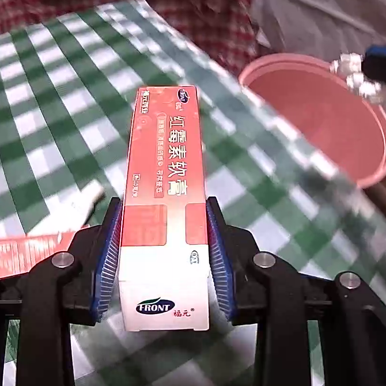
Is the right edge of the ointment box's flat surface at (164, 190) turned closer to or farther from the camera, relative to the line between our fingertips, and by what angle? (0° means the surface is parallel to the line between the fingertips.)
5° closer.
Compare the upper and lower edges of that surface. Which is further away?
Upper.
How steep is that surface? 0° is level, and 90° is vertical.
5°.
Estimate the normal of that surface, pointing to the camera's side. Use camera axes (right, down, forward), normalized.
(0.00, -0.49, -0.87)
